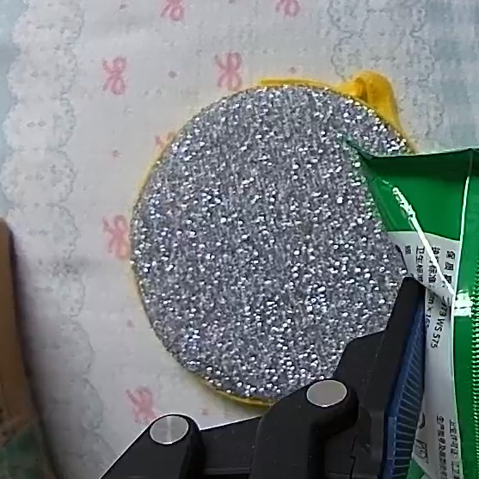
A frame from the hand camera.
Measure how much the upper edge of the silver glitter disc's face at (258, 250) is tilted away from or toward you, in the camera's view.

away by 4 degrees

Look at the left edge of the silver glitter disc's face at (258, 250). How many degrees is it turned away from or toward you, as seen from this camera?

away by 9 degrees

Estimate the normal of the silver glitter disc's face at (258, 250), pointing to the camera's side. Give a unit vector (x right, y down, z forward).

[-0.18, -0.10, -0.98]

